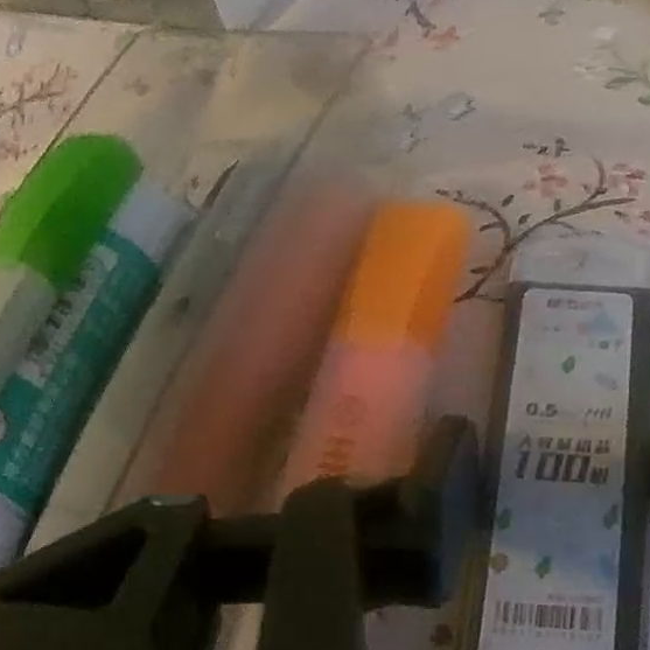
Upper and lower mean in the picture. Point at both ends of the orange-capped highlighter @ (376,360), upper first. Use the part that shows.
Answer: (437,199) and (319,521)
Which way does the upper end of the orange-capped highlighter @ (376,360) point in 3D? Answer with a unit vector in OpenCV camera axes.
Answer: (0.35, -0.82, 0.45)
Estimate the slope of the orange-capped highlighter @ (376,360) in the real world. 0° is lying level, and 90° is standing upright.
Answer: 1°
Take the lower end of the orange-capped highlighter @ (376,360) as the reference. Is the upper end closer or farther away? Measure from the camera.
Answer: Farther away
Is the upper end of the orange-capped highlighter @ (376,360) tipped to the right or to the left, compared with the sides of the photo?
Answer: Right
